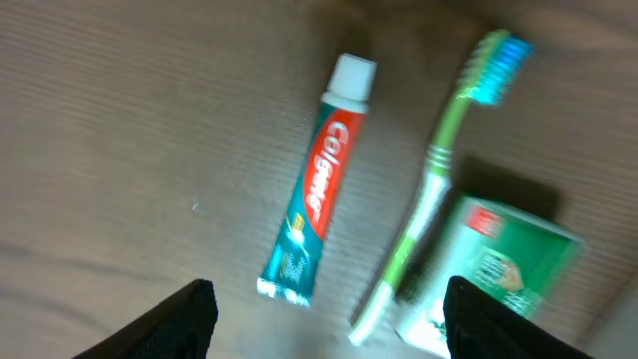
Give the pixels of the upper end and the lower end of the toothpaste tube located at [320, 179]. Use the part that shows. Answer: [359, 57] and [281, 300]
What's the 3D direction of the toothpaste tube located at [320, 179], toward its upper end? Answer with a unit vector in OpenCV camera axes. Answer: [0.28, -0.88, -0.38]
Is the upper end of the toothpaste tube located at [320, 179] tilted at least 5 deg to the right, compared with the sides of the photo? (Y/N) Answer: Y
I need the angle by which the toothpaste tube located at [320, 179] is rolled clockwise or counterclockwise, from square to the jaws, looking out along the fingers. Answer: 16 deg CW
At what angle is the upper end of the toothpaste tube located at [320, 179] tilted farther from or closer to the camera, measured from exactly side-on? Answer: 26 deg closer
